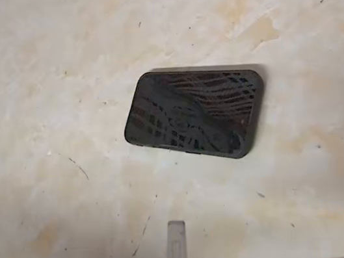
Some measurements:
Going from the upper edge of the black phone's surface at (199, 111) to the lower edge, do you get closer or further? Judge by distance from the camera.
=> Closer
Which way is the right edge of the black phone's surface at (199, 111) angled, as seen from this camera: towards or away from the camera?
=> Towards the camera
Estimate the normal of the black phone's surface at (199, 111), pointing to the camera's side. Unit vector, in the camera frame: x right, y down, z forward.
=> x=-0.63, y=-0.28, z=-0.73
